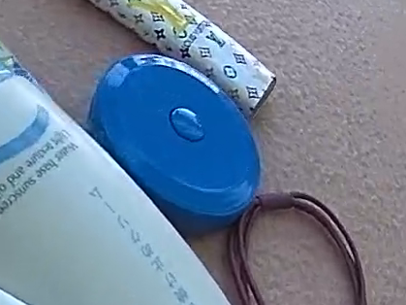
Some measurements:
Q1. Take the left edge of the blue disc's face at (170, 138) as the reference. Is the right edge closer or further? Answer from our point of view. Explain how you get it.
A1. Normal (right, down, forward): x=0.45, y=-0.52, z=-0.73
Result: further

